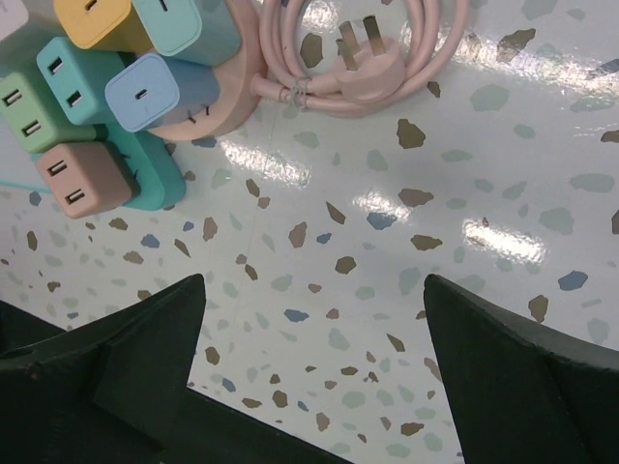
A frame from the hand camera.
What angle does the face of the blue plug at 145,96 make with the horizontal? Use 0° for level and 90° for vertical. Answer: 3 degrees
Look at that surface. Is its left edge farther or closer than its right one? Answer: farther
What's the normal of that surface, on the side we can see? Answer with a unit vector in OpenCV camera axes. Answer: x=-0.26, y=0.35, z=-0.90
